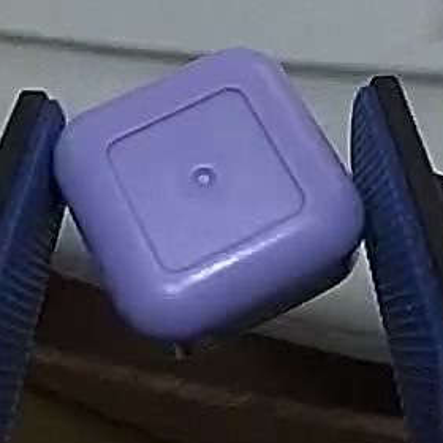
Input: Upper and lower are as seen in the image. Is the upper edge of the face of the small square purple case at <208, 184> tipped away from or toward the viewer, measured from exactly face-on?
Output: away
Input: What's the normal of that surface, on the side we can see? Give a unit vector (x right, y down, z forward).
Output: (-0.10, -0.28, -0.96)
